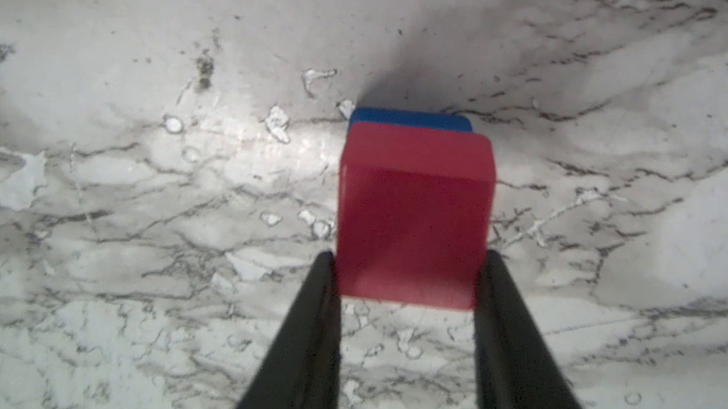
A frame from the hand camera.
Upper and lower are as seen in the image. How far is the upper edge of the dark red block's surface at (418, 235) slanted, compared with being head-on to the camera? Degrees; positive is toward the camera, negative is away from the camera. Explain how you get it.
Normal (right, down, forward): [-0.11, 0.59, -0.80]
Result: 39
